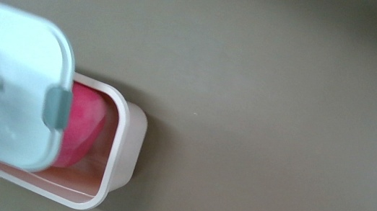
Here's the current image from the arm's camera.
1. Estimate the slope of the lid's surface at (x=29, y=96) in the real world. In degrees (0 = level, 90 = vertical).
3 degrees
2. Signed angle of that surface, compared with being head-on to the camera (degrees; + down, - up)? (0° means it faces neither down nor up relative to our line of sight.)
-5
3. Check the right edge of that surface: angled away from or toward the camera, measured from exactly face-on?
toward the camera
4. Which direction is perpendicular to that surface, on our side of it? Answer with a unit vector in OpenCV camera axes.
x=-0.33, y=-0.08, z=-0.94
